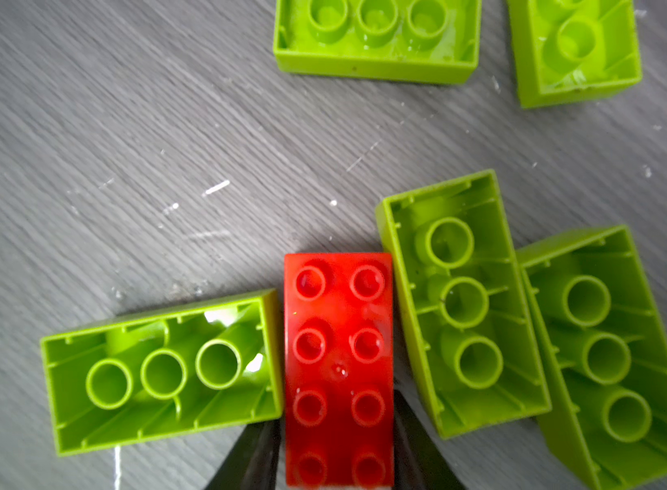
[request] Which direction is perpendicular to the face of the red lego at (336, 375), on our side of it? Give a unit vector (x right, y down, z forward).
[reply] x=-0.02, y=-0.04, z=-1.00
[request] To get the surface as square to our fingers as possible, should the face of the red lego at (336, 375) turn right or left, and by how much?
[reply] Turn it 1° right.
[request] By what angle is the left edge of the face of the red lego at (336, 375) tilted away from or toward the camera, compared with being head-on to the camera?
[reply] 0°.
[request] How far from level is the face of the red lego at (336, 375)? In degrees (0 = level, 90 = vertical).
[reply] 2°.
